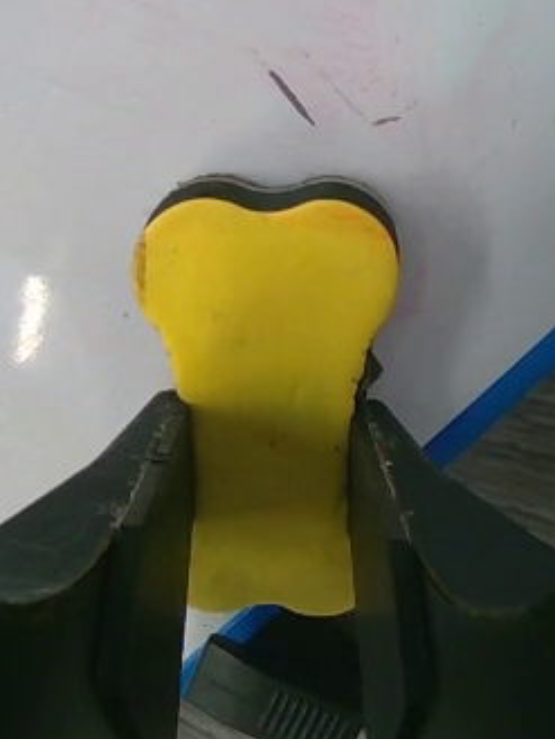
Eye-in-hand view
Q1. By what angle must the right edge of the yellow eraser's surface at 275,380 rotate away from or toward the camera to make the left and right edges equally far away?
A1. turn it away from the camera by 2°

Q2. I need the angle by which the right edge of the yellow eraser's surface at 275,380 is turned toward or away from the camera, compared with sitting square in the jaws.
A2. toward by 1°

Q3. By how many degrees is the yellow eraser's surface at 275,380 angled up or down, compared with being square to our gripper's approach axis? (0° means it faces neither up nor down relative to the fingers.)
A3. up by 35°

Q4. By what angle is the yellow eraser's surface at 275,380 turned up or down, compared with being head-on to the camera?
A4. down by 19°

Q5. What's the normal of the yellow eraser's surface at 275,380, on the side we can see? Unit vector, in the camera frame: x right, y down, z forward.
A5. [-0.03, 0.32, -0.95]

